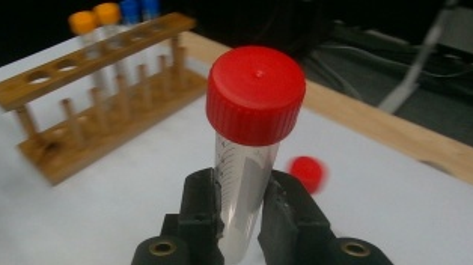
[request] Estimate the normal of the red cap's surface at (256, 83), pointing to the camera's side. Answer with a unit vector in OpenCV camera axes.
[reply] (0.09, -0.62, -0.78)
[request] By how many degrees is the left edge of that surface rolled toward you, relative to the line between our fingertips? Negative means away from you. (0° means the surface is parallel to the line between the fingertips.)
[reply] 1
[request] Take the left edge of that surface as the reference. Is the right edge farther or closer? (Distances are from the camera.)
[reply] farther
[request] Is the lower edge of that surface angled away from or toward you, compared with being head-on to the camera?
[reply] toward me
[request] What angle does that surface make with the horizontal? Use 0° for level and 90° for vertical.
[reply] 12 degrees
